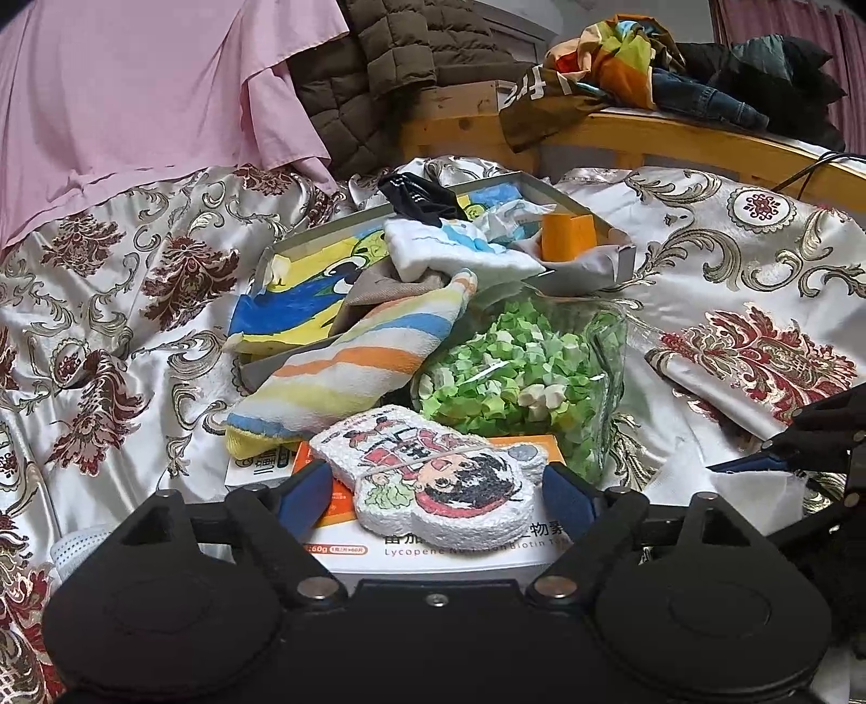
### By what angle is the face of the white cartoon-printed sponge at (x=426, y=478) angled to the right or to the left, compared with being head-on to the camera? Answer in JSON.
{"direction": "left", "degrees": 5}

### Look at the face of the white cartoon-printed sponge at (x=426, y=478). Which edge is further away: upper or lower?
upper

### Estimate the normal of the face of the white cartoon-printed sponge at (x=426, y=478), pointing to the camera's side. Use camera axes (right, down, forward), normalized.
[-0.05, -0.89, -0.45]

